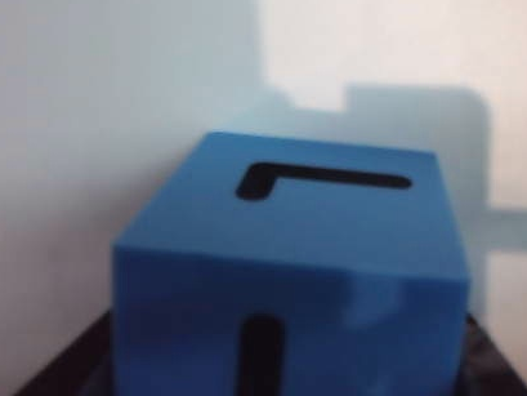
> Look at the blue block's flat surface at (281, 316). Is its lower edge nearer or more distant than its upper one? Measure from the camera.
More distant.
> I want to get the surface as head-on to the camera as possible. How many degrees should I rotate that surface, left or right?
Turn it 8° right.
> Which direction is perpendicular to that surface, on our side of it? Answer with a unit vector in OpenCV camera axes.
x=-0.15, y=0.39, z=-0.91
